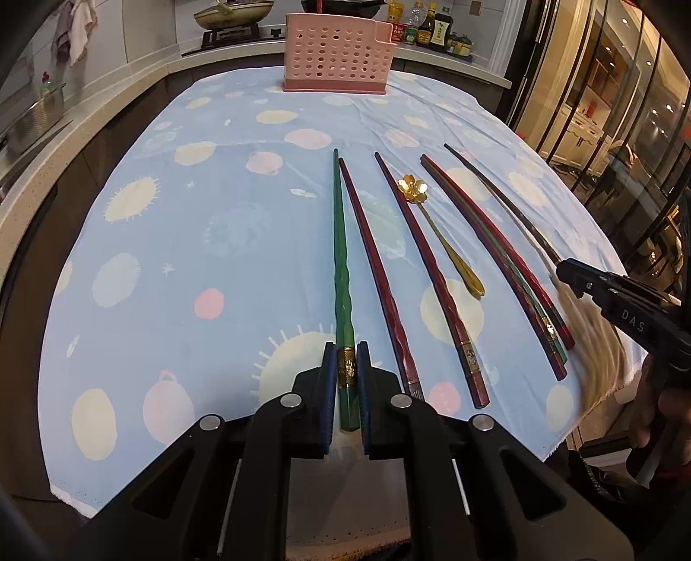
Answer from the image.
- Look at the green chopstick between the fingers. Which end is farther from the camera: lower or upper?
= the upper end
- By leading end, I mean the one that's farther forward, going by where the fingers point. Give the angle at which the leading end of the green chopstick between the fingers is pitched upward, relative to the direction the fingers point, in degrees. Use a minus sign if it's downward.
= 39
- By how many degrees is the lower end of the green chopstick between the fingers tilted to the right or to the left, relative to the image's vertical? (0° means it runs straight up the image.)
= to the right by 3°
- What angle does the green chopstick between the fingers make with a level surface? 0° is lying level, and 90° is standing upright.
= 2°
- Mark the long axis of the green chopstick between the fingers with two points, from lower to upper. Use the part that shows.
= x=350, y=431 and x=335, y=149
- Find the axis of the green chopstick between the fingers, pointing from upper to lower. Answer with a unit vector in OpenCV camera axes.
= (0.05, 0.82, -0.57)
